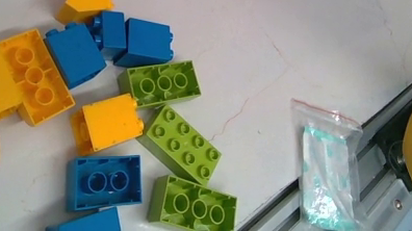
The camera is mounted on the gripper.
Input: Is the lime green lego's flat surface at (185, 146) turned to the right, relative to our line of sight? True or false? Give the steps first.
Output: Normal (right, down, forward): (0.53, -0.22, -0.82)
Result: True.
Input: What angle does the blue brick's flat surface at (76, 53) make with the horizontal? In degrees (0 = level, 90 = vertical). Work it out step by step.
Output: Normal (right, down, forward): (0.51, -0.21, -0.83)
Up: (0.54, -0.22, -0.81)
Result: 2°.
